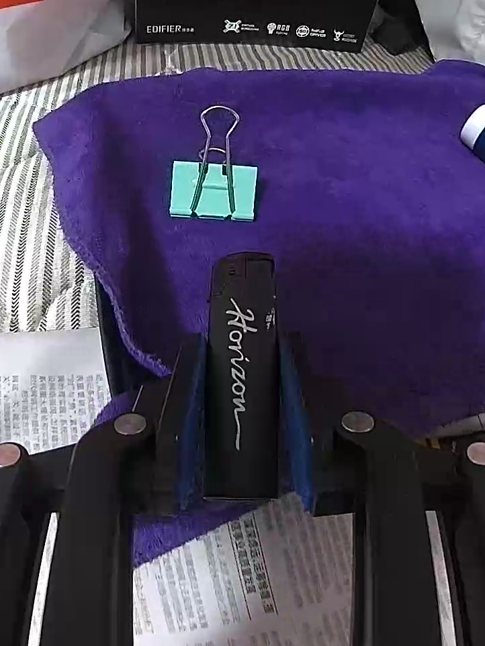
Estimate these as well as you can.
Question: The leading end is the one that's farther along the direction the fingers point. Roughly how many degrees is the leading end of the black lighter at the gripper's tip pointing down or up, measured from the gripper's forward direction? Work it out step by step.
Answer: Ends: upper column 241, row 253; lower column 241, row 499
Axis, lower to upper (right, down, forward): x=0.00, y=-0.92, z=0.39
Fingers: x=-0.01, y=-0.45, z=0.89
Result: 40 deg up

